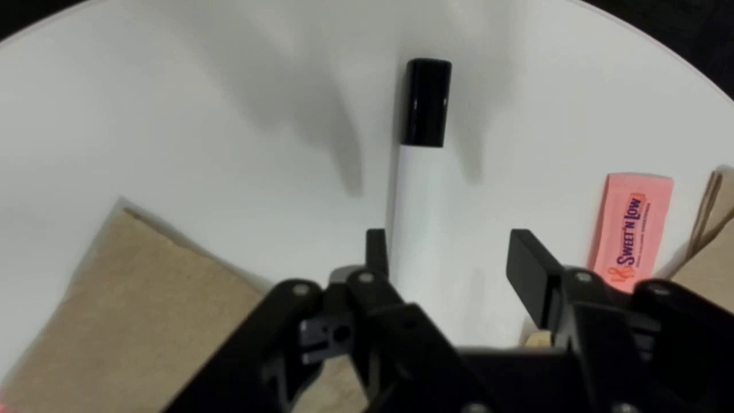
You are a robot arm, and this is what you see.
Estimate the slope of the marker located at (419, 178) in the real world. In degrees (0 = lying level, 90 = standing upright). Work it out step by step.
Ends: upper (431, 58); lower (408, 291)
Axis, lower to upper (right, down, forward): (0.07, -0.96, -0.25)
Up: (0.09, 0.21, -0.97)
Result: 3 degrees
